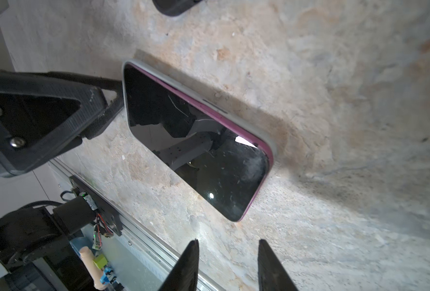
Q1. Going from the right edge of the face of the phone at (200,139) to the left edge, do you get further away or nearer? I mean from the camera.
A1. Further away

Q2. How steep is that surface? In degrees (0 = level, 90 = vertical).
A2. 1 degree

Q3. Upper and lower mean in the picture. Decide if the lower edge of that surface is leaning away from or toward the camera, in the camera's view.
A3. Away

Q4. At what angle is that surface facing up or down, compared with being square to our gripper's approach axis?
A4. 2 degrees down

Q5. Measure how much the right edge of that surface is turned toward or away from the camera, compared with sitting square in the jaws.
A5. 32 degrees toward

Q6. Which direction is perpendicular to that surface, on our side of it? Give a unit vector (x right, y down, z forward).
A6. x=-0.57, y=0.35, z=-0.74

